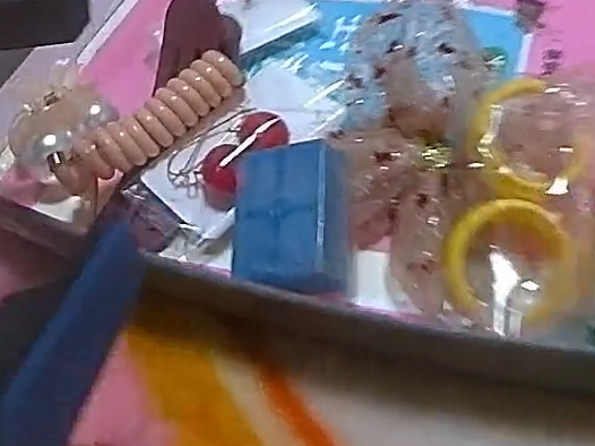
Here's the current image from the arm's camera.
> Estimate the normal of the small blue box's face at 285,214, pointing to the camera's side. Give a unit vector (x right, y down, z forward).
(-0.39, -0.36, -0.85)
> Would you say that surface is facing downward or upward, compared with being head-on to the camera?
Upward.
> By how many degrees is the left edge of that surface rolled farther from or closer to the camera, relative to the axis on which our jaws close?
18° farther from the camera.
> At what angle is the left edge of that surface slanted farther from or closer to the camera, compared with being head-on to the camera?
26° farther from the camera.
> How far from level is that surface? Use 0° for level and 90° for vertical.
16°.
